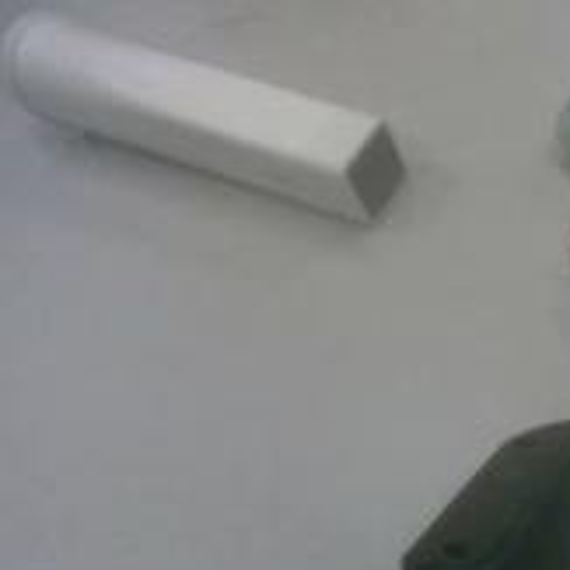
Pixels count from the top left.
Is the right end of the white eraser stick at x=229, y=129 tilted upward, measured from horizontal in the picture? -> No
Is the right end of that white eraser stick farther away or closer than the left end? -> Closer
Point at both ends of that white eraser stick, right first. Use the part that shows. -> x=398, y=183 and x=3, y=55
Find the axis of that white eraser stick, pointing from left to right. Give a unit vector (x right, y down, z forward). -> x=0.77, y=0.26, z=-0.58
